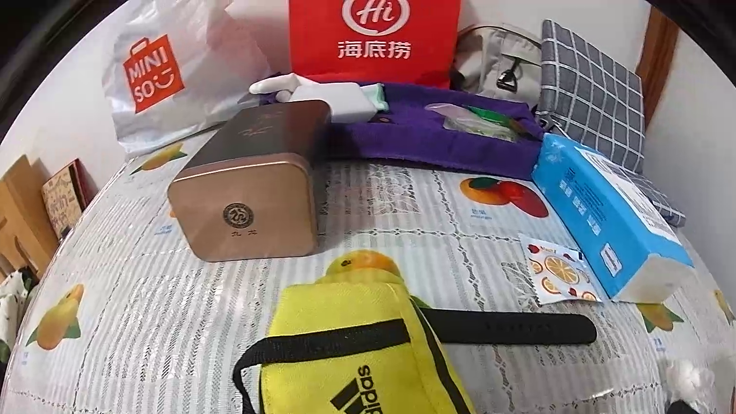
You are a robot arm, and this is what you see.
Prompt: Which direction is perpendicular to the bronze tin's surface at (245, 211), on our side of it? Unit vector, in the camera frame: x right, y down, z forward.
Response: [0.03, 0.54, -0.84]

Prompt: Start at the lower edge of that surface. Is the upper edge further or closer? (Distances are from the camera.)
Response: Closer.

